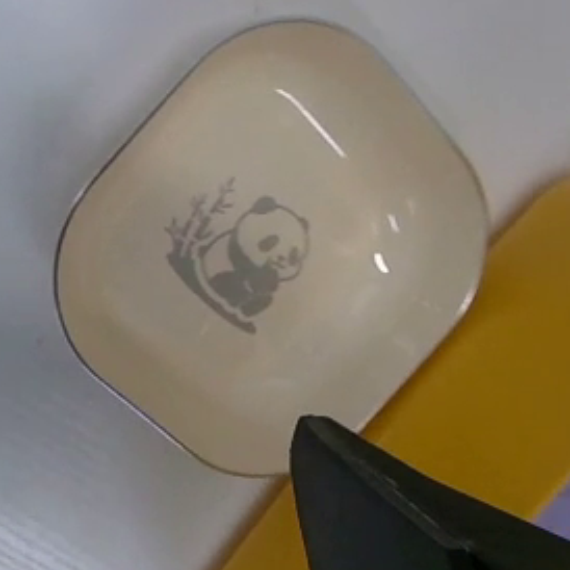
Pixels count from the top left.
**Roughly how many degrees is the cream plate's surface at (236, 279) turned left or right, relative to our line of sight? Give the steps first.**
Normal (right, down, forward): x=0.42, y=0.27, z=-0.86
Result: 23 degrees right

